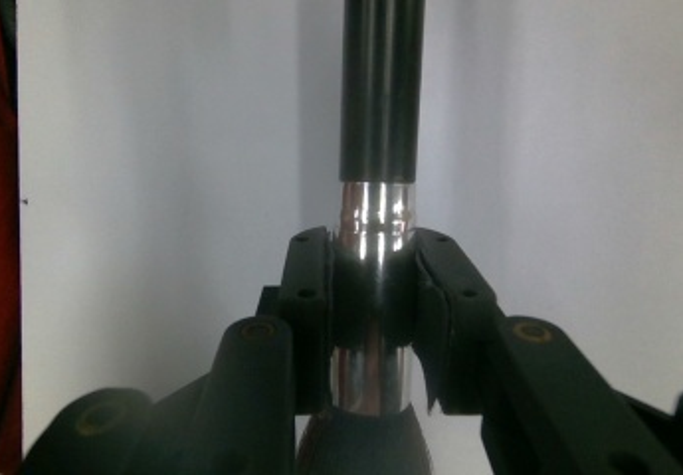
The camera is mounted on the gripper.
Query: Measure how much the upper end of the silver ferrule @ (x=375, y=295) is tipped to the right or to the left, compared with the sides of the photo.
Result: Right by 3°
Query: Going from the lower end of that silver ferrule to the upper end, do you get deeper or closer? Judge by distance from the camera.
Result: Closer
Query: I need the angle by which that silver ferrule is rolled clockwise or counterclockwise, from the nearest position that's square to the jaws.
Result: CW by 2°
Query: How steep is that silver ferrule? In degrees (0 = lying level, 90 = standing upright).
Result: 7°
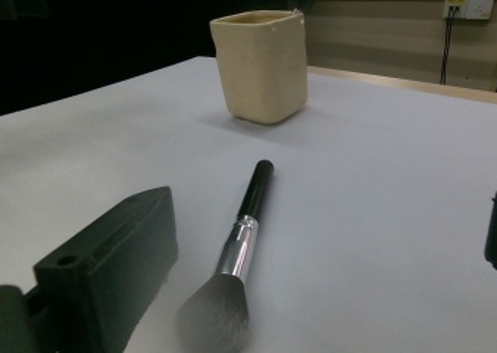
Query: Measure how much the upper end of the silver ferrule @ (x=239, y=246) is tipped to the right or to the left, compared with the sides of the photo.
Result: Right by 18°
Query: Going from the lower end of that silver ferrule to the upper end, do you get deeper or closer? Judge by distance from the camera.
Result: Deeper
